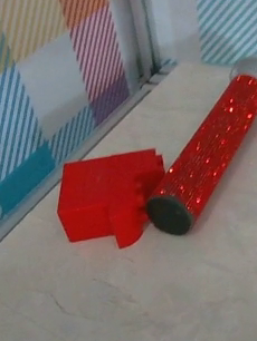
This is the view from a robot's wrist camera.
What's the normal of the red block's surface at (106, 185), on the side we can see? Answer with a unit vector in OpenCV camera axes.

[-0.17, -0.78, -0.60]

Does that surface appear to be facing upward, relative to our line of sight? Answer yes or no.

Yes.

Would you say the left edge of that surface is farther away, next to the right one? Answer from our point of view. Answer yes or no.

Yes.

